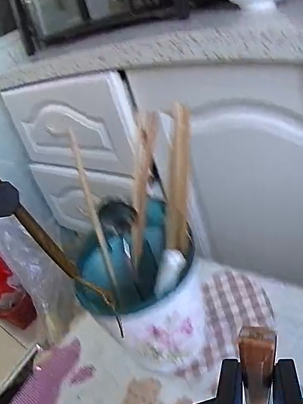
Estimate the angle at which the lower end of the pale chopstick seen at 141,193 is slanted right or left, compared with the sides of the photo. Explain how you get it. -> Ends: lower 136,275; upper 150,111
Result: 5° left
